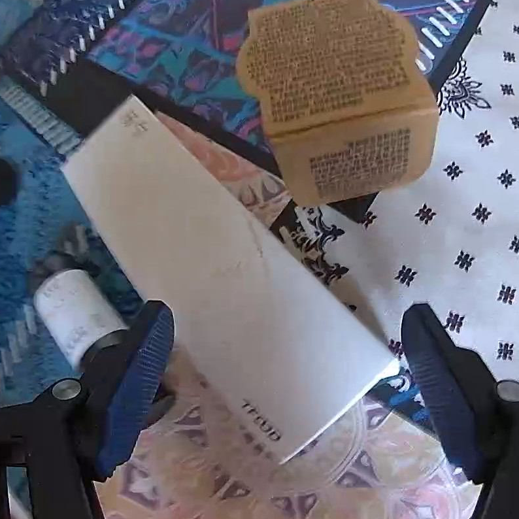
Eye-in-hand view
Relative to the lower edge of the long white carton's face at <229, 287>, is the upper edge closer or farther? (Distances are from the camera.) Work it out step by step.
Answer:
Normal (right, down, forward): [-0.25, -0.22, -0.94]
Result: farther
